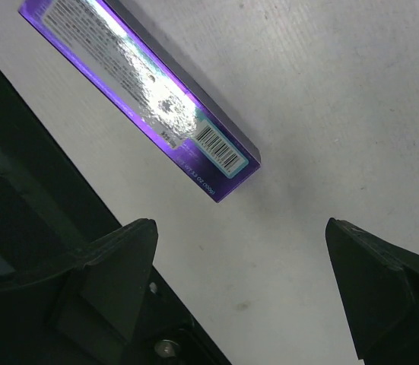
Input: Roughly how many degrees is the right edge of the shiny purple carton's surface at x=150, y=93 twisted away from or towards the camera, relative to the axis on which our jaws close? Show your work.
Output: Normal (right, down, forward): (-0.09, 0.33, -0.94)
Line between the fingertips: (0.99, 0.01, -0.10)
Result: 0°
